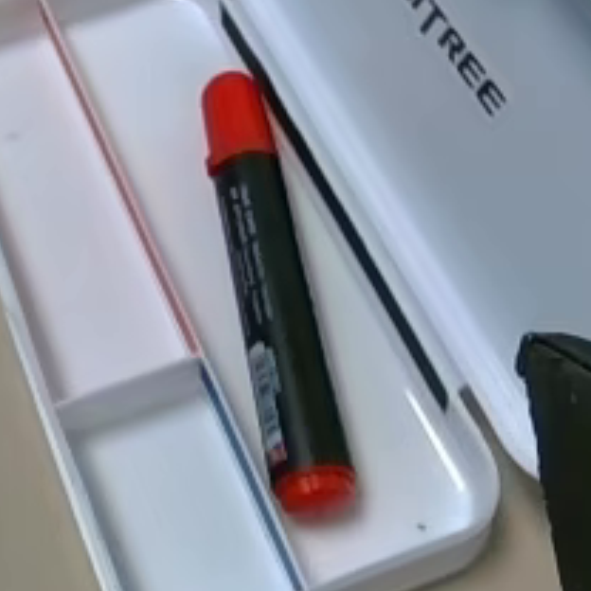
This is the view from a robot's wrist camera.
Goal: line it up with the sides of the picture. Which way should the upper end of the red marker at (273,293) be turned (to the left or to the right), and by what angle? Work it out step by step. Ends: upper (224,73); lower (321,513)
Result: turn it right by 12°
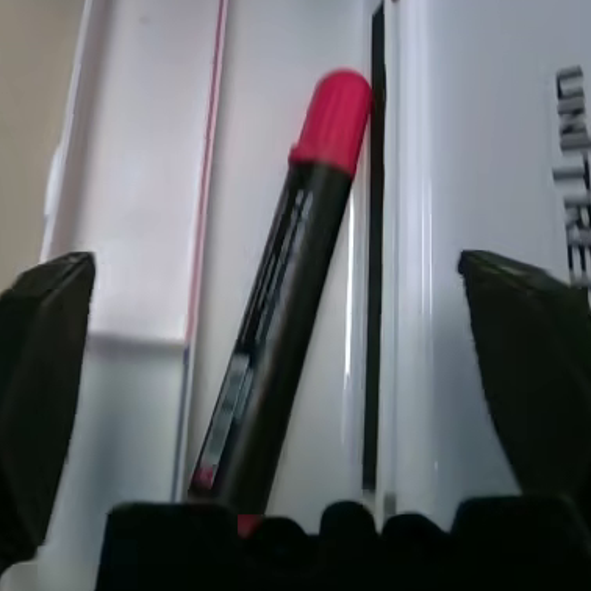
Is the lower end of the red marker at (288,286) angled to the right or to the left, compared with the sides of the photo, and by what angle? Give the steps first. Ends: lower (224,508); upper (349,71)
Result: left by 16°
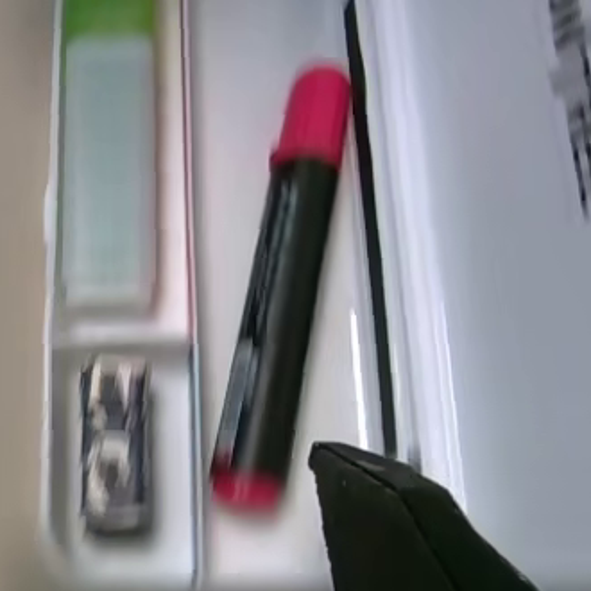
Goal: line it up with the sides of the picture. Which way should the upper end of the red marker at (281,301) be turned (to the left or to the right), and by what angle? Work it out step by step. Ends: upper (322,66); lower (244,508)
Result: turn it left by 10°
